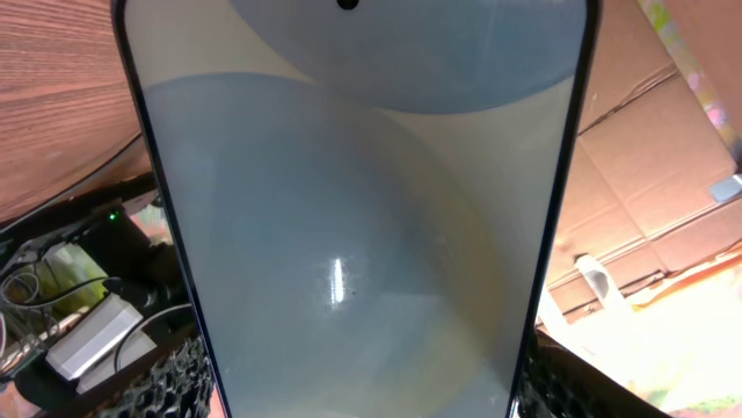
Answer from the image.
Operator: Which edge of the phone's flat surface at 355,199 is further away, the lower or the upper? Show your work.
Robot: Normal (right, down, forward): (-0.06, 0.40, -0.92)
Result: lower
